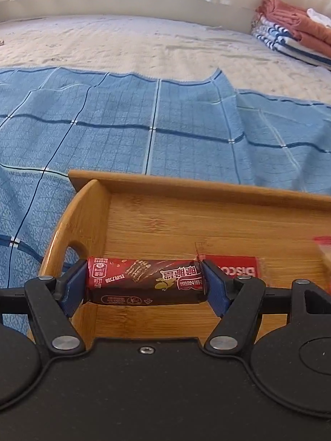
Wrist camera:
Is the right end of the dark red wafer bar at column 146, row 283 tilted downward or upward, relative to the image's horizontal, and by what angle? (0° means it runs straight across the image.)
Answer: 2° downward
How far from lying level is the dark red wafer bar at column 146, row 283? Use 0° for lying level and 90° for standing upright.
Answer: 2°
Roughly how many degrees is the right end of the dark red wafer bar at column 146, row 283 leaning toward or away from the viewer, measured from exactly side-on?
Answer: 2° away from the viewer
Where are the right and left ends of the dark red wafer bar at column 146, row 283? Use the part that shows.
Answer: column 207, row 284 and column 85, row 279
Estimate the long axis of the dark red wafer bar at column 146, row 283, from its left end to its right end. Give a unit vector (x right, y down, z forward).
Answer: [0.99, 0.05, 0.09]
